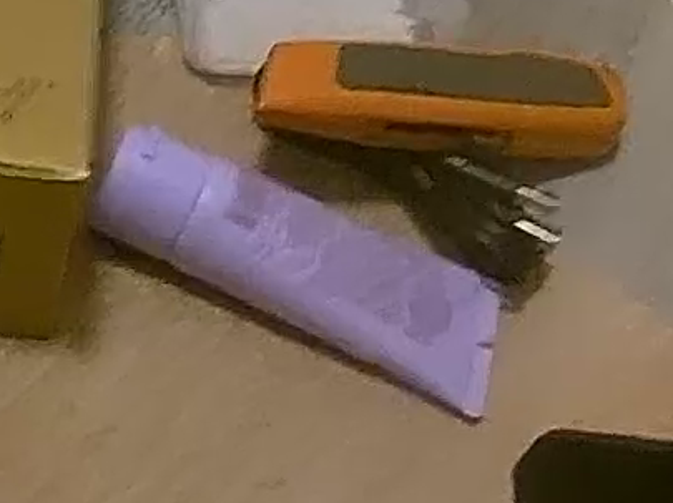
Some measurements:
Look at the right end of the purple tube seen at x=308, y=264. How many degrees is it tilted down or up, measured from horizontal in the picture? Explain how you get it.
Ends: right x=506, y=364; left x=106, y=167
Result: Down by 26 deg.

